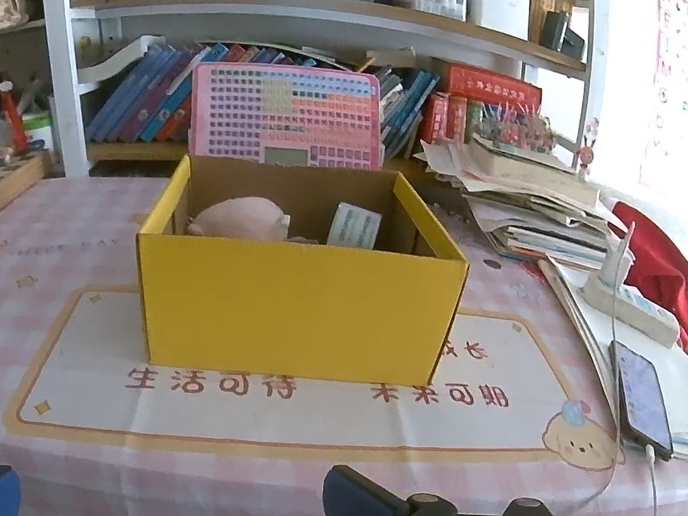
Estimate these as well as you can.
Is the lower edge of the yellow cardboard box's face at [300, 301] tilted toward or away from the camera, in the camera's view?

away

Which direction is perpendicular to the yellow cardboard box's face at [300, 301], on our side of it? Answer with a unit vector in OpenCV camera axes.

(0.12, 0.48, -0.87)

